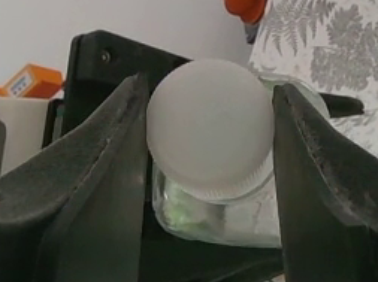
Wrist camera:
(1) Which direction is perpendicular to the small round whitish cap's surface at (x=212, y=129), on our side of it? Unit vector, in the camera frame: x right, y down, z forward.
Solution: [-0.04, 0.15, -0.99]
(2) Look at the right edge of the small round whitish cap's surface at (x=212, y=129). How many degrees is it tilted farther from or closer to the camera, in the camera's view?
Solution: 0 degrees
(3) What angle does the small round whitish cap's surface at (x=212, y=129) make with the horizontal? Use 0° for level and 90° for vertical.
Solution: 61 degrees
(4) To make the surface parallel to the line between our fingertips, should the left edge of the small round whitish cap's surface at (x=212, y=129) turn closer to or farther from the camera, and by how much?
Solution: turn it farther from the camera by 1 degree
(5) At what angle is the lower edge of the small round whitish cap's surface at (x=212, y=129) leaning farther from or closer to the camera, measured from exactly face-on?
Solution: farther by 7 degrees
